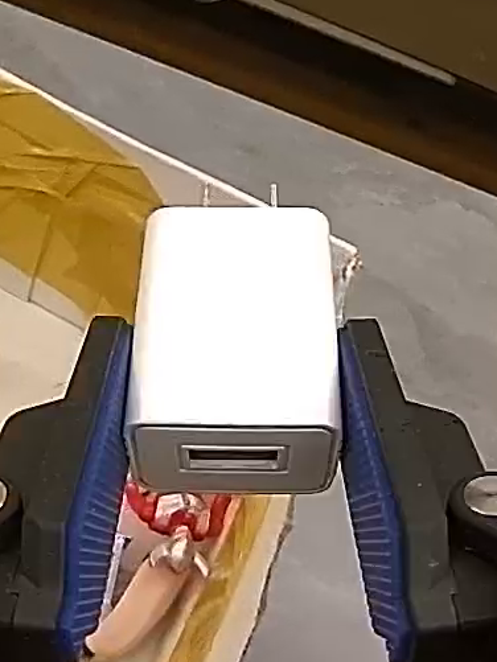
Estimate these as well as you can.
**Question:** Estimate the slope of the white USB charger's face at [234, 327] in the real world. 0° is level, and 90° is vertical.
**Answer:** 24°.

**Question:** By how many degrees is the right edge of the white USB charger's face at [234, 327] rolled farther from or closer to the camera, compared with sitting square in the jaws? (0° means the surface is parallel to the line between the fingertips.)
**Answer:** 0°.

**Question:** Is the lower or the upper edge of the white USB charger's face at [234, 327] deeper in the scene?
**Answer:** The upper edge.

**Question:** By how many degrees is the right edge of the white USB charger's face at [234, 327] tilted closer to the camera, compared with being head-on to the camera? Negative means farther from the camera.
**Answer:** -1

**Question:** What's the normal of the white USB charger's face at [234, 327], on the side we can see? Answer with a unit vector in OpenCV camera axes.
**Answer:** (0.03, -0.52, -0.85)

